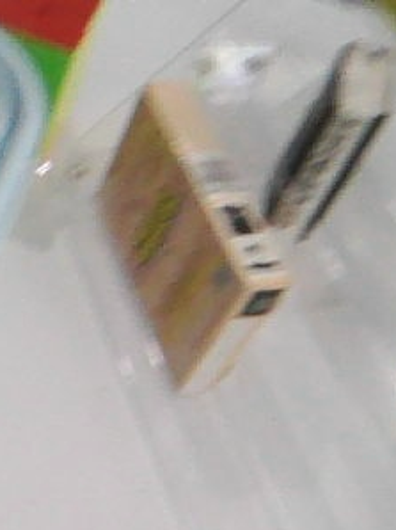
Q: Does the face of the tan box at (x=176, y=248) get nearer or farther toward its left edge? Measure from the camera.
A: farther
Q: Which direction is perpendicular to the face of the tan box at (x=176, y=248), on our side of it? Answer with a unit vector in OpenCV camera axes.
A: x=-0.85, y=0.00, z=-0.53
